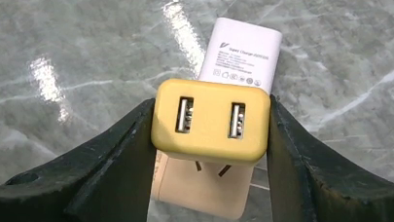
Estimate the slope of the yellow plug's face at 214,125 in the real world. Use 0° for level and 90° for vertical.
2°.
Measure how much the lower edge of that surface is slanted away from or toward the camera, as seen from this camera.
Toward by 9°.
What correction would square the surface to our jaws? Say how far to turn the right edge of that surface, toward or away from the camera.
Turn it away from the camera by 1°.
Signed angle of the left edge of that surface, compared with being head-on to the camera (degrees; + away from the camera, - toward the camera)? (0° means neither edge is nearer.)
3
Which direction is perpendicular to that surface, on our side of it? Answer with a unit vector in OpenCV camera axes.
x=-0.09, y=-0.19, z=-0.98
